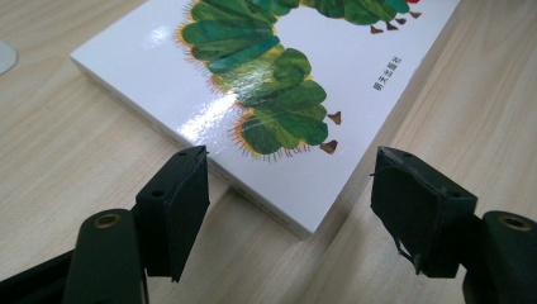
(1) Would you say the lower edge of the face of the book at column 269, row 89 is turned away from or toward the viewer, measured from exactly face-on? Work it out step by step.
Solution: Normal (right, down, forward): (0.07, -0.42, -0.91)
Result: Toward.
